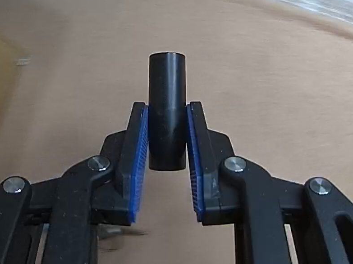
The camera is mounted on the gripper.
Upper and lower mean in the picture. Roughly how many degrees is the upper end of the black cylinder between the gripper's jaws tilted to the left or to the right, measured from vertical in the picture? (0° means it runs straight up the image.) Left by 2°.
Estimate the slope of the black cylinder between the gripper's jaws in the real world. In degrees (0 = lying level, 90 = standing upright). 9°.
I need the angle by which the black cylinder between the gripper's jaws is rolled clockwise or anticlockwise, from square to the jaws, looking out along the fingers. Anticlockwise by 2°.
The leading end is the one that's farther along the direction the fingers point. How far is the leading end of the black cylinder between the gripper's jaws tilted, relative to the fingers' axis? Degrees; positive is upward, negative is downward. 60
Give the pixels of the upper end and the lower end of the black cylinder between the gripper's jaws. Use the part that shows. x=165, y=51 and x=169, y=171
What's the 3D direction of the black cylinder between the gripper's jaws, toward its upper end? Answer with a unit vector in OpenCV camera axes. [-0.03, -1.00, -0.07]
